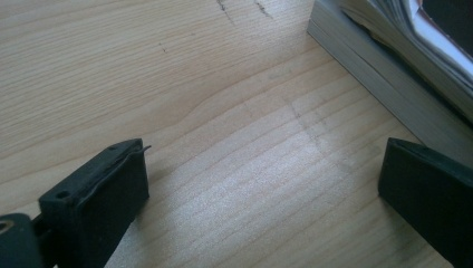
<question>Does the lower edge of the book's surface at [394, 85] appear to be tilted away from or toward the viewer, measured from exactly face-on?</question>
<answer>away from the viewer</answer>
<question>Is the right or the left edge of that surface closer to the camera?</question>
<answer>the right edge</answer>
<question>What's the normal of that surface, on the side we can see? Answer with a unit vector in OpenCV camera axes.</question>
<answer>[-0.86, 0.44, -0.25]</answer>
